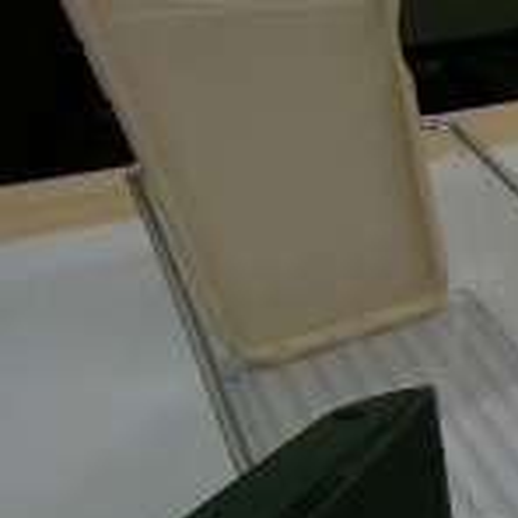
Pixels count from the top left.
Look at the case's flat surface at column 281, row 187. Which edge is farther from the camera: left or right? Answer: The right edge
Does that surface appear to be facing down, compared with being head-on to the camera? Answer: Yes
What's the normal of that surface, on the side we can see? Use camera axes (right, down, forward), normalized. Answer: (0.20, 0.41, -0.89)
